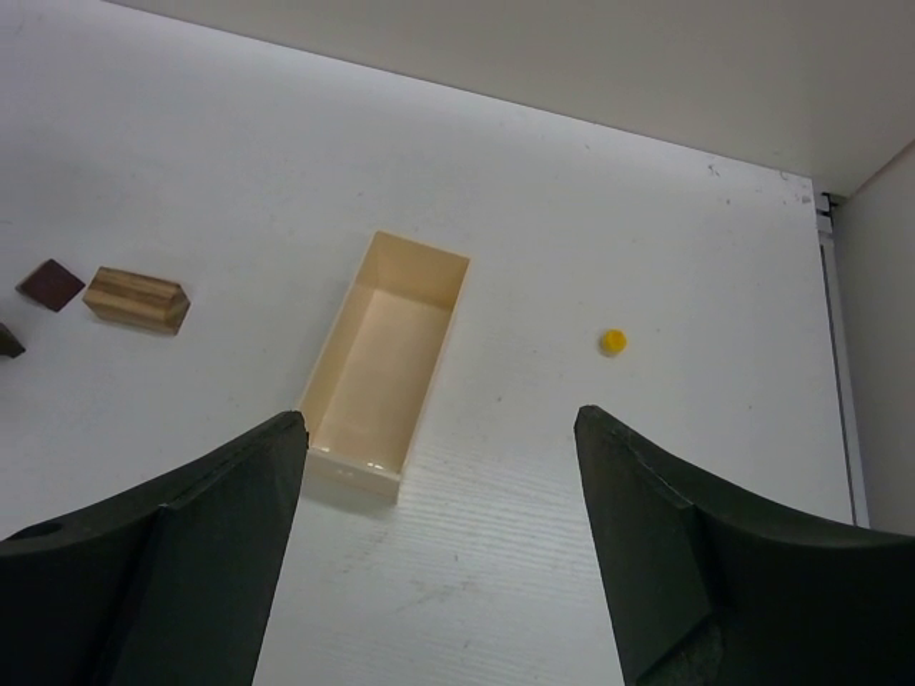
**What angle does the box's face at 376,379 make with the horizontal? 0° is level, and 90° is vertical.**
1 degree

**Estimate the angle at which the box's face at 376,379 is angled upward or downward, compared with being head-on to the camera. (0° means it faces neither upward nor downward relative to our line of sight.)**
Upward by 22 degrees

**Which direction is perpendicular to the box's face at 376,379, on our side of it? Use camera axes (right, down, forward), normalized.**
[0.12, -0.43, -0.90]

